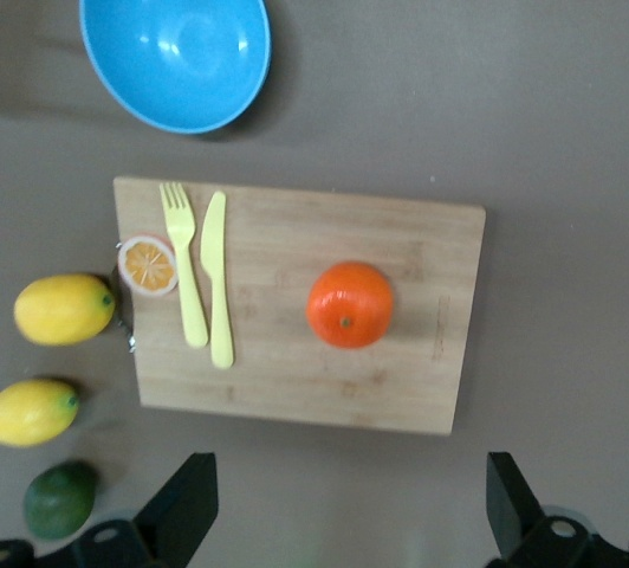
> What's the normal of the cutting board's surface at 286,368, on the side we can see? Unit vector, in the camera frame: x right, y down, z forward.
[-0.17, 0.33, -0.93]
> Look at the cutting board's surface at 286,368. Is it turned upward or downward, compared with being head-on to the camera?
Downward.
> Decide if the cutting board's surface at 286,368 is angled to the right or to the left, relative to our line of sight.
To the left.
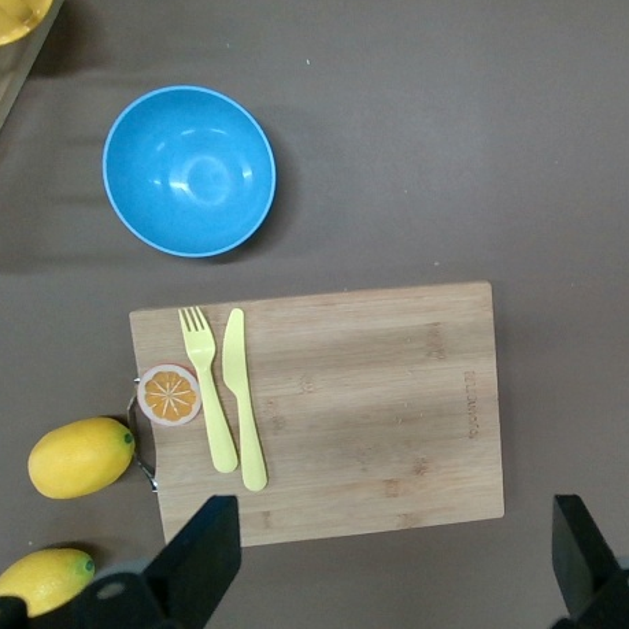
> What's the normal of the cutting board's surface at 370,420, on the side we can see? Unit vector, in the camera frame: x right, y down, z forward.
[-0.13, 0.15, -0.98]
